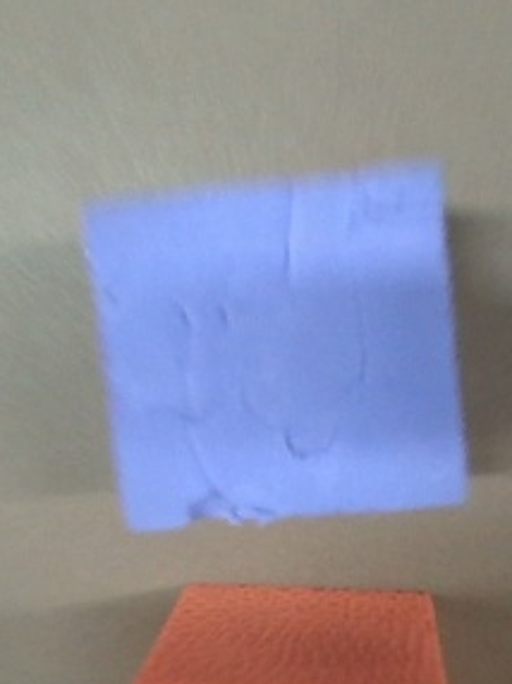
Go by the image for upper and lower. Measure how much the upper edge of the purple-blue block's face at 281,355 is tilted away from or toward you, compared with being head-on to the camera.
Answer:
Toward me by 6°.
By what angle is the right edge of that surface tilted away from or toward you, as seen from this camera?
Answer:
Toward me by 6°.
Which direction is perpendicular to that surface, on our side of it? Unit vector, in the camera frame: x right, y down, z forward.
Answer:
[-0.12, 0.09, -0.99]
